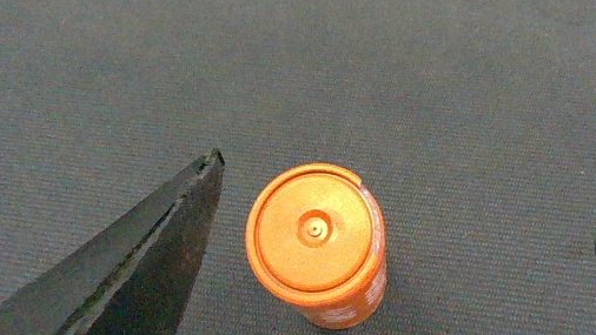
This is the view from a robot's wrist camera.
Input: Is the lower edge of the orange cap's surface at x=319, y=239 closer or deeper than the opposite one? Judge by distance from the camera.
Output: Closer.
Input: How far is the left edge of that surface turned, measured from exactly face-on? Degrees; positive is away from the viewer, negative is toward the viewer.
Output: 7
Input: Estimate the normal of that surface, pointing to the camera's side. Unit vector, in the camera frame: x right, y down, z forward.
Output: x=-0.16, y=-0.37, z=-0.92
